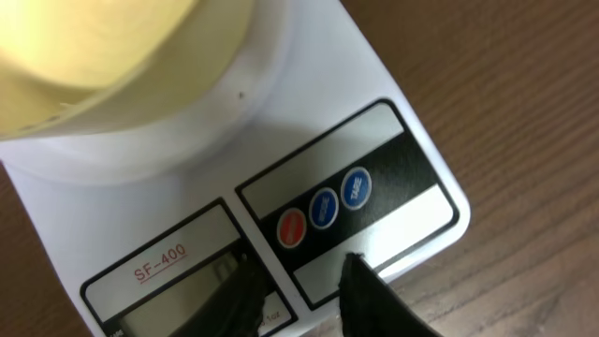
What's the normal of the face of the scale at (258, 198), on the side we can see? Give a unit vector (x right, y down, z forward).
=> (-0.04, 0.00, -1.00)
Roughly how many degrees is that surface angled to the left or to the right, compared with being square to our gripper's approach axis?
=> 2 degrees to the left.
